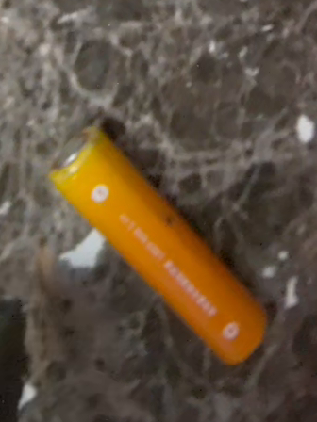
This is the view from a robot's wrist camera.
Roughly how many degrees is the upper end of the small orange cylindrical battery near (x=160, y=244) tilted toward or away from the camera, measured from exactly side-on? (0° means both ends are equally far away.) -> 22 deg toward the camera
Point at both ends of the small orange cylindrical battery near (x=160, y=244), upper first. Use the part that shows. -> (x=70, y=145) and (x=256, y=350)
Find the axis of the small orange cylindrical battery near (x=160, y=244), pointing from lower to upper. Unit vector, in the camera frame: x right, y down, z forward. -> (-0.67, -0.67, -0.34)
